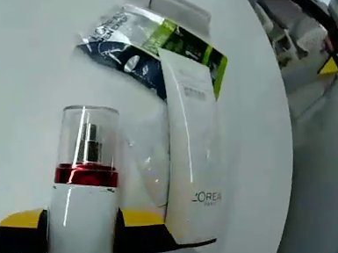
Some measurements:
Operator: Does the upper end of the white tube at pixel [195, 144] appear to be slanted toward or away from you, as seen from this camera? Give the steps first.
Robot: Ends: upper [178, 45]; lower [189, 243]
Axis, lower to upper (right, down, forward): [-0.04, -0.91, 0.41]
Result: Away
